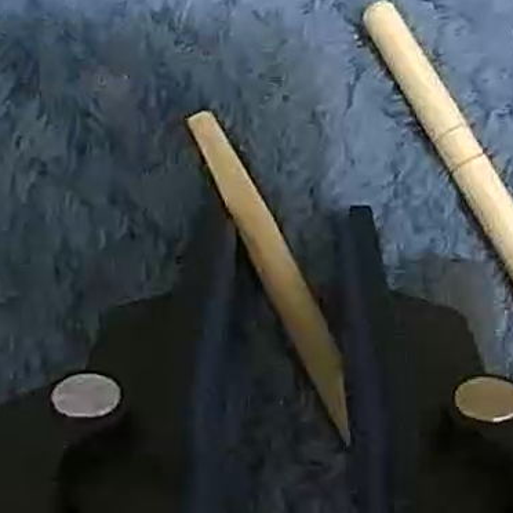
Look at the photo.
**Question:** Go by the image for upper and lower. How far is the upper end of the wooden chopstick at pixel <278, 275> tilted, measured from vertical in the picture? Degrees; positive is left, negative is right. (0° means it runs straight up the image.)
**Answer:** 26

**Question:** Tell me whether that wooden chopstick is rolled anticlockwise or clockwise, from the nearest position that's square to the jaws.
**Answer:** anticlockwise

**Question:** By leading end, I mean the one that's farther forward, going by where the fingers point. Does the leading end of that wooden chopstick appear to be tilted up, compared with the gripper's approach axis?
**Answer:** yes

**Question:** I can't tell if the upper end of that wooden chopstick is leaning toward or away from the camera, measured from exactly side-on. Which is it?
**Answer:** away from the camera

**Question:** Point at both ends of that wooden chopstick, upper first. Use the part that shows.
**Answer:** <200, 110> and <359, 437>

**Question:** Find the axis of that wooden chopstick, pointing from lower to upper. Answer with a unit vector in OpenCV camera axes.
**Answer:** [-0.42, -0.89, 0.19]

